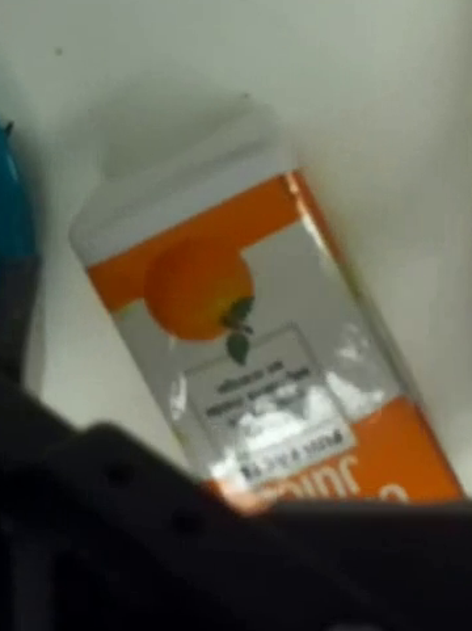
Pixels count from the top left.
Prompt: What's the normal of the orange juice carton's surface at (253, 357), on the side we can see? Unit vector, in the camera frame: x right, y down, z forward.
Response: (-0.04, 0.24, -0.97)

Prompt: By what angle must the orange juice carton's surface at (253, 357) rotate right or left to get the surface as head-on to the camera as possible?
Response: Turn it 1 deg right

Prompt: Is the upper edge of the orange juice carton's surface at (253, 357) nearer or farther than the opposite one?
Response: Nearer

